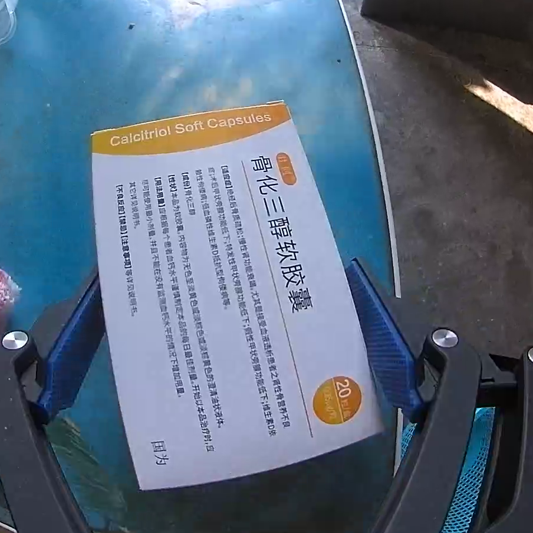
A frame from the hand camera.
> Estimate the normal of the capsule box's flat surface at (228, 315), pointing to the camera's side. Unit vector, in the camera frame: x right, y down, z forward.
[0.03, -0.29, -0.96]
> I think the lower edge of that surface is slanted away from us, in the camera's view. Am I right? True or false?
false
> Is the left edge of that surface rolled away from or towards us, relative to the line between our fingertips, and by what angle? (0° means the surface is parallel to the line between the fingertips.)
4 degrees away
